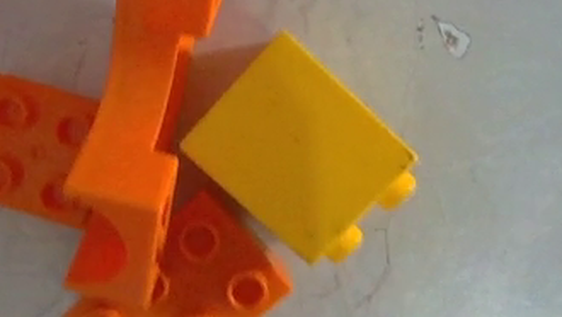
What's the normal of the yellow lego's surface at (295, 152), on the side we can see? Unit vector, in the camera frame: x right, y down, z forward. [0.06, 0.10, -0.99]
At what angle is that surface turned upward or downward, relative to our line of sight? 5° downward
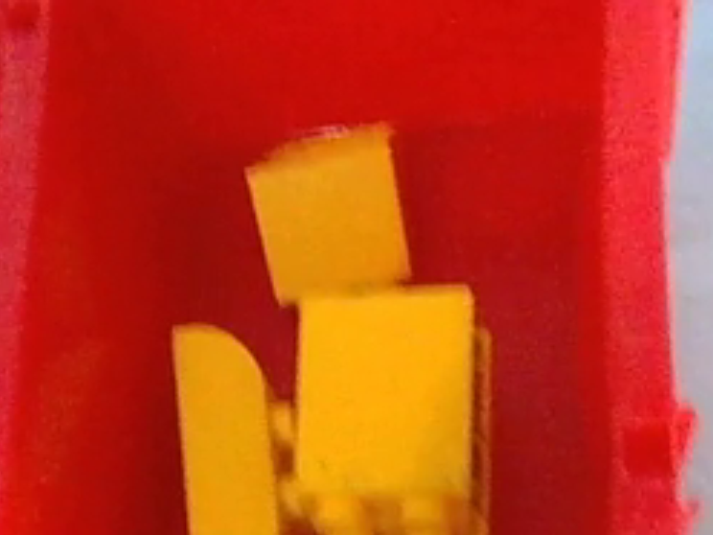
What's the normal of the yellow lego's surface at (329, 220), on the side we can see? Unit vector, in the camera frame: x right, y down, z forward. [-0.07, 0.15, -0.99]
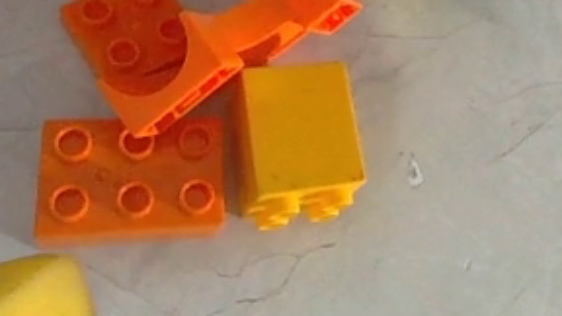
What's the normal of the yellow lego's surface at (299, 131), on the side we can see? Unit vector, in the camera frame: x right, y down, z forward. [0.19, -0.24, -0.95]
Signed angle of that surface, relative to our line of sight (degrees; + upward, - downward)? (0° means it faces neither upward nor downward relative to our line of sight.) 16
